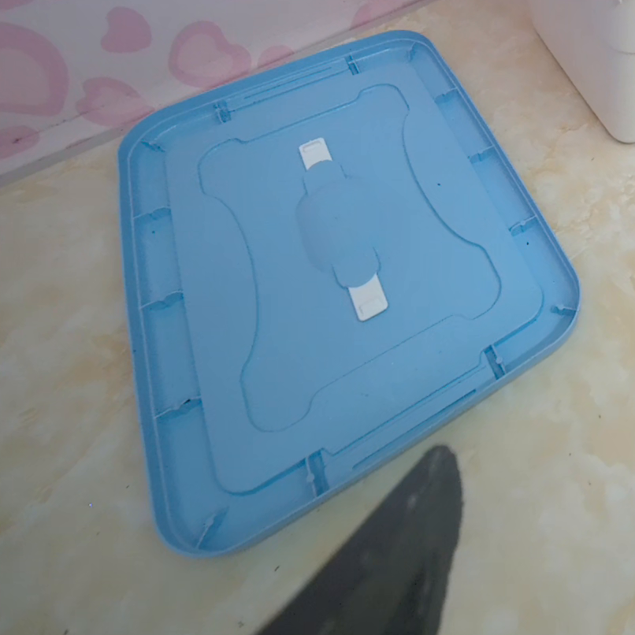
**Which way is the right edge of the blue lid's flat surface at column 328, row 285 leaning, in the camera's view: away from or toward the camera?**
Toward.

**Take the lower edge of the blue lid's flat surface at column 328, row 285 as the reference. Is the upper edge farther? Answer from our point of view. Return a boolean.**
True

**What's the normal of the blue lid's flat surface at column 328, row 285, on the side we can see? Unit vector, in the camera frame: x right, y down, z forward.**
[-0.40, -0.43, -0.81]

